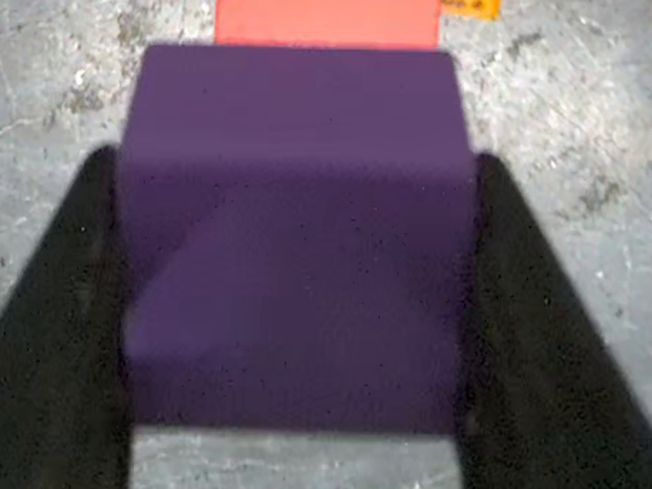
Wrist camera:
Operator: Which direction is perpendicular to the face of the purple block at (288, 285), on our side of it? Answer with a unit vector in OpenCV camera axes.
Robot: x=0.03, y=0.64, z=-0.76
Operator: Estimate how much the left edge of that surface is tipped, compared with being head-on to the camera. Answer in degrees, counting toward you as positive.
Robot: 0
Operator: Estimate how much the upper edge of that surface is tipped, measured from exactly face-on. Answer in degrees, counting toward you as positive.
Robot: 42
